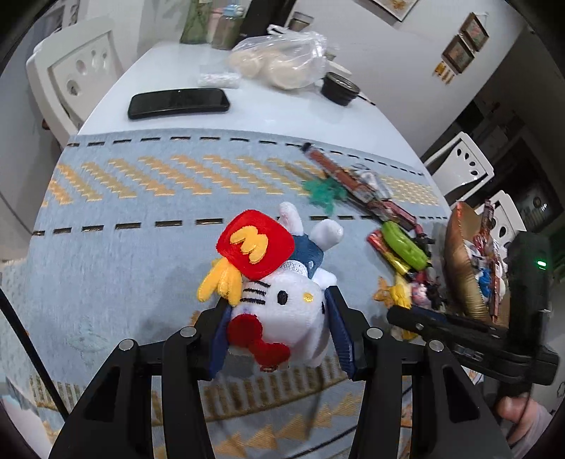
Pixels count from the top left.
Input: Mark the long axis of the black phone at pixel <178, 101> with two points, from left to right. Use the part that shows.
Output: <127, 109> and <230, 99>
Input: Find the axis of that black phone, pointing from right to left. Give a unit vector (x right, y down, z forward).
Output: x=-0.85, y=0.20, z=-0.48
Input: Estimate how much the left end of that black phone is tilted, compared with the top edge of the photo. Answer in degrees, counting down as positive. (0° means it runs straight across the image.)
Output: 5
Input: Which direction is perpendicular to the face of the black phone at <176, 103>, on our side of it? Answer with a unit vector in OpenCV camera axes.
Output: x=0.35, y=-0.47, z=-0.81
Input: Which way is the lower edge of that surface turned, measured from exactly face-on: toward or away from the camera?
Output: toward the camera
